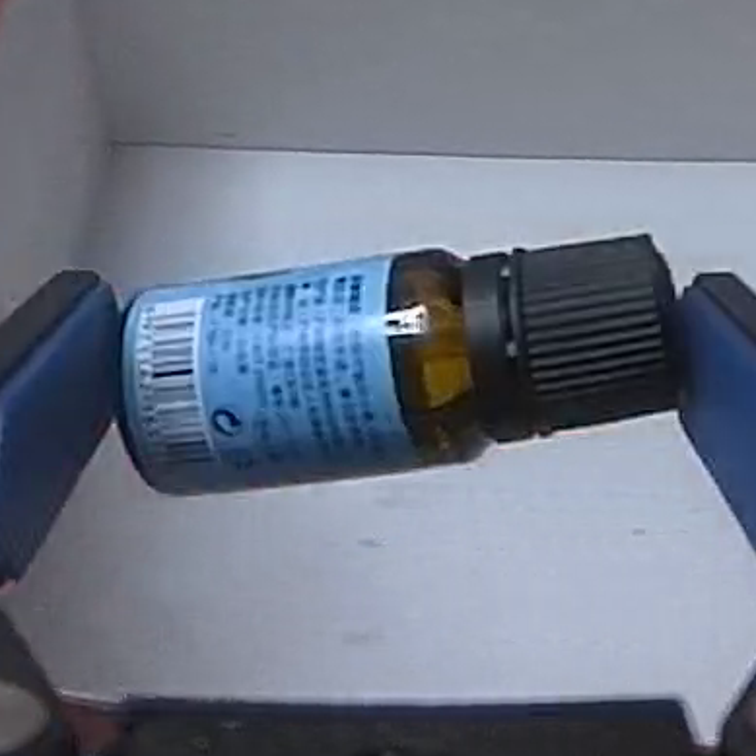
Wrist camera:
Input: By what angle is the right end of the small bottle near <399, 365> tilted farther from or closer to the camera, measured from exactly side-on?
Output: Closer to the camera by 6°.
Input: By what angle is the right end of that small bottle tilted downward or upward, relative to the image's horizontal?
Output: Upward by 9°.
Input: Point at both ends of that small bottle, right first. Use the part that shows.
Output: <677, 315> and <120, 405>
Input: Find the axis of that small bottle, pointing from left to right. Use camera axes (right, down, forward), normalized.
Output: x=0.98, y=-0.16, z=-0.12
